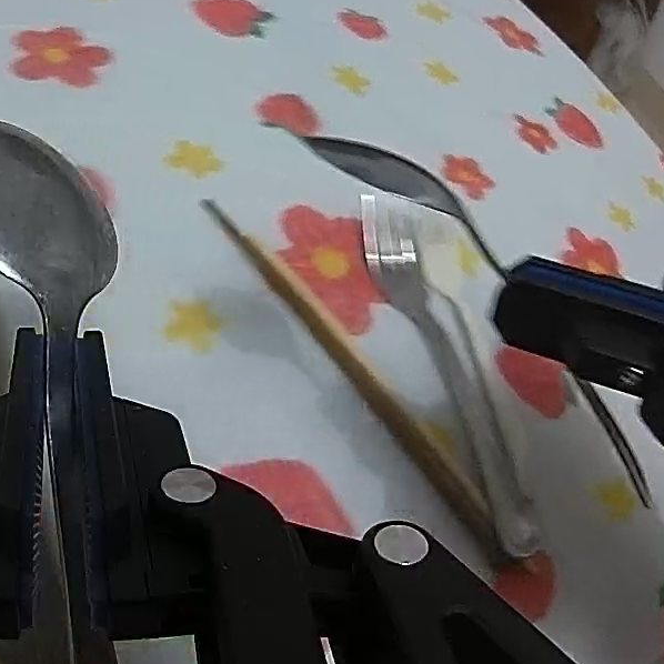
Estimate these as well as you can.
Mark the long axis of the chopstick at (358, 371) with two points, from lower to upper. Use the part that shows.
(500, 547) and (206, 197)
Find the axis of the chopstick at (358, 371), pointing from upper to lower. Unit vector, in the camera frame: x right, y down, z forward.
(0.65, 0.74, -0.15)
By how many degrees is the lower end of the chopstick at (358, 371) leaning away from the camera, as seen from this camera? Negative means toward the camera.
-5
